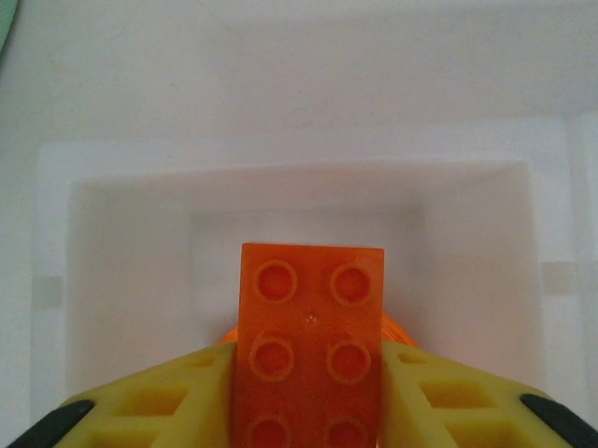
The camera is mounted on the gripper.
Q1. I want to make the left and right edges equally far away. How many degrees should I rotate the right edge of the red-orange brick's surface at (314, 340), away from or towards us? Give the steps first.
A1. Normal (right, down, forward): (0.00, -0.05, -1.00)
Result: Turn it 3 degrees towards us.

